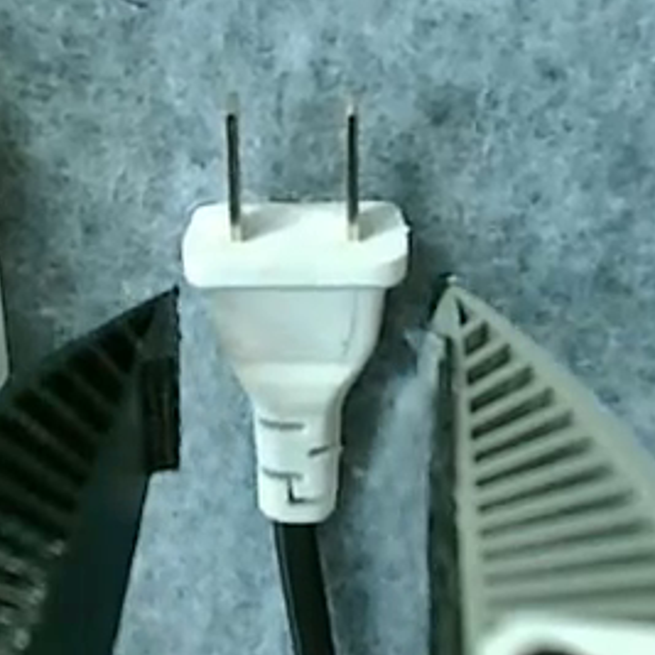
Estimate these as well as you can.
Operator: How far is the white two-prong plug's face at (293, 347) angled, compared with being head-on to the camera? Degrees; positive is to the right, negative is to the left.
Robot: -4
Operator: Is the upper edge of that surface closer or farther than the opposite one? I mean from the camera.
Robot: Closer
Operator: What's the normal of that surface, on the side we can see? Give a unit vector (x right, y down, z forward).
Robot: (-0.03, 0.53, -0.85)
